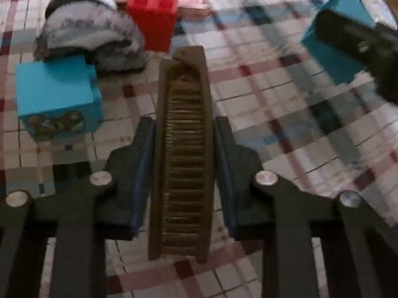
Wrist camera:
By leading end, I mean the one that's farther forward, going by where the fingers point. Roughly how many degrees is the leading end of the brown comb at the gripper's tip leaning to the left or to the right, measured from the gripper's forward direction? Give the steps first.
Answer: Ends: upper 184,45; lower 181,263
Axis, lower to upper (right, down, forward): (-0.02, -0.94, 0.34)
Fingers: (-0.06, -0.57, 0.82)
Result: 1 degree right
